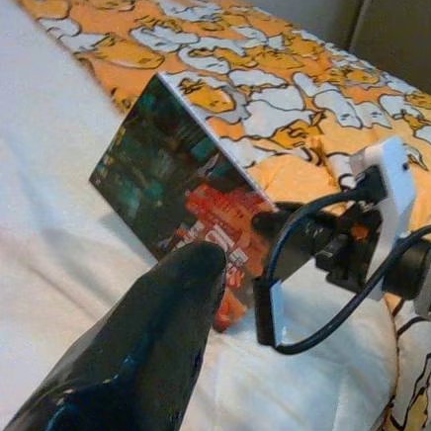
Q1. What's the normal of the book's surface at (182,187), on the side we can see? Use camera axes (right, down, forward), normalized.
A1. [-0.62, 0.24, -0.74]

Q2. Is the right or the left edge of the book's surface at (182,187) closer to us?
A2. Right.

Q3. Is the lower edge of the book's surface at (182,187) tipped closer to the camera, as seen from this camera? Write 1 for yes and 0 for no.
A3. 0

